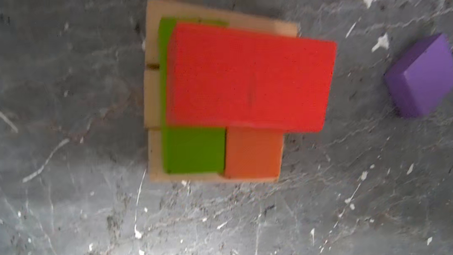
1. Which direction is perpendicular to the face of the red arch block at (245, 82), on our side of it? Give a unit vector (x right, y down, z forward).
(0.34, 0.00, -0.94)
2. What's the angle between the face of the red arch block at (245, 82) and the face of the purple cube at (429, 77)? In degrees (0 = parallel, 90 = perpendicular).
2°
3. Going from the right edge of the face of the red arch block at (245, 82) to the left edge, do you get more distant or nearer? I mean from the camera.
nearer
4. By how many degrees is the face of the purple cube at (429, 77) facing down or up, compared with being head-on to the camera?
3° up
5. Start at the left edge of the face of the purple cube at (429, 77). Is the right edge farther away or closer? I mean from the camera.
farther away
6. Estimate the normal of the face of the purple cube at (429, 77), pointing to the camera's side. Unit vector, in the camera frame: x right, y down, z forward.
(0.30, -0.02, -0.95)
